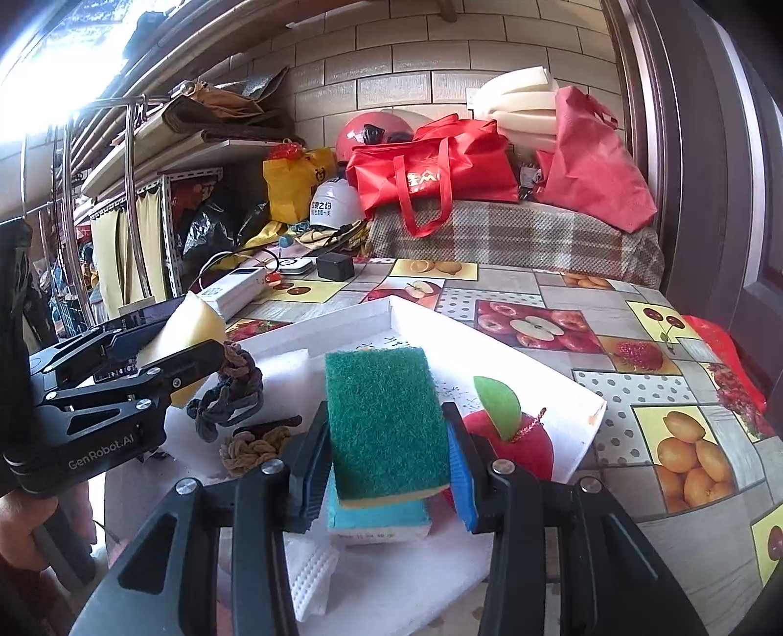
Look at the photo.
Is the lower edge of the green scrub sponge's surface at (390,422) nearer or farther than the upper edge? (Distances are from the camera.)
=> Nearer
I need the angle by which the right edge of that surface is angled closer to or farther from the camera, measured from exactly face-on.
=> 4° farther
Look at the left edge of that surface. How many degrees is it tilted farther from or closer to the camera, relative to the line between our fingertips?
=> 3° closer
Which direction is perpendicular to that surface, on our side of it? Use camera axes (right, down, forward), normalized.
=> (0.07, -0.64, -0.76)
